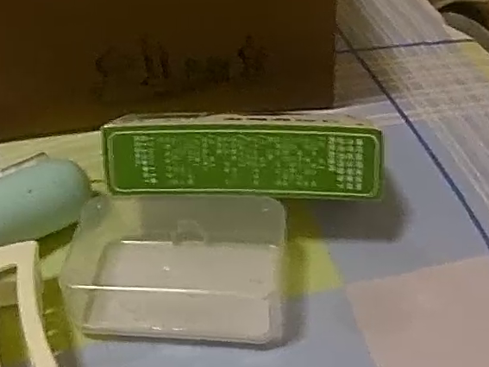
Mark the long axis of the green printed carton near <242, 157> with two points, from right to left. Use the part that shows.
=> <383, 170> and <101, 151>
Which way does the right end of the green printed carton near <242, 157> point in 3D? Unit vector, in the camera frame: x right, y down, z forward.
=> (1.00, 0.06, -0.03)
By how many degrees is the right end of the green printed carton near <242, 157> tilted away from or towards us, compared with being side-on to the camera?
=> 2 degrees towards
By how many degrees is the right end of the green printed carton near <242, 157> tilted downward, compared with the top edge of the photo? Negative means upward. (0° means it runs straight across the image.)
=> 4
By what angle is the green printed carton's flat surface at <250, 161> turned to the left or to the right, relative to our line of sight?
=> 2 degrees left
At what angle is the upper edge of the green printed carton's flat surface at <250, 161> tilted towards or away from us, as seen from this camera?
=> 9 degrees towards
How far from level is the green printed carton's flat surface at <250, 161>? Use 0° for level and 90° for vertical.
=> 57 degrees
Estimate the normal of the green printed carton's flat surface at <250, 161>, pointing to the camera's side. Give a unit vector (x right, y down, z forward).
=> (-0.04, 0.18, -0.98)
